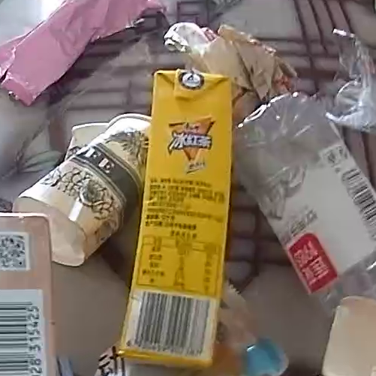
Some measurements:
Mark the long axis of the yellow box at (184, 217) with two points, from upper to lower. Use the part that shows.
(190, 70) and (166, 363)

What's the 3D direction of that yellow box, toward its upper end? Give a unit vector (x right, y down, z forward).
x=0.07, y=-0.92, z=0.39

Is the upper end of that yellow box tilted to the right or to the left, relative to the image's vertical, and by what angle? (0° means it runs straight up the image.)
5 deg right

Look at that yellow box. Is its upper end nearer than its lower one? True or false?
false

